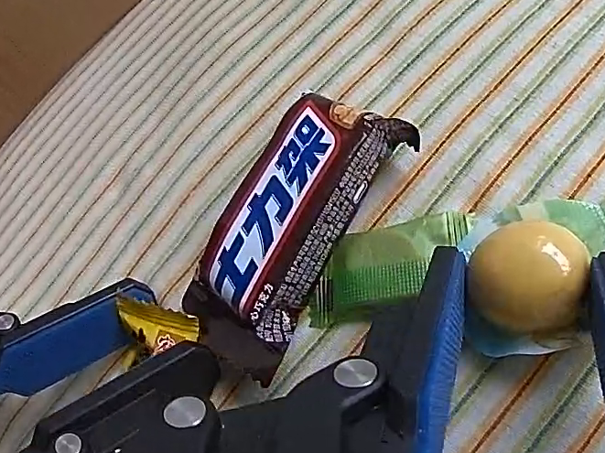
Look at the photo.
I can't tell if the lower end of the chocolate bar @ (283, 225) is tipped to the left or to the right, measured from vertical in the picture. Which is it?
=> left
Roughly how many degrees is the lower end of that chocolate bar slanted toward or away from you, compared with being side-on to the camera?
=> 2° away
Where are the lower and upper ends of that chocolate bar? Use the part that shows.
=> (220, 362) and (355, 91)
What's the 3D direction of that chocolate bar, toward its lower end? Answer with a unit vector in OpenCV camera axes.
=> (-0.46, 0.89, 0.02)
